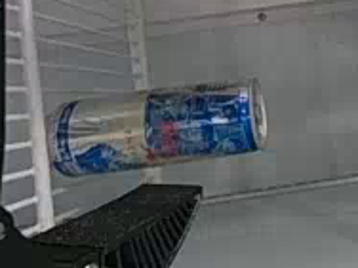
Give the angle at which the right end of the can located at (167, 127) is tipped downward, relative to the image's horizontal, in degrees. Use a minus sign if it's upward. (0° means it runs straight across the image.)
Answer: -7
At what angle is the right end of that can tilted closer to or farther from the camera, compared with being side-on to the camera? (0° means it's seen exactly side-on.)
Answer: 24 degrees closer to the camera.
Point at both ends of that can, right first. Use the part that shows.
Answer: (266, 115) and (48, 141)
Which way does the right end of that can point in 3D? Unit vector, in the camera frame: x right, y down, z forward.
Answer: (0.93, -0.09, -0.36)
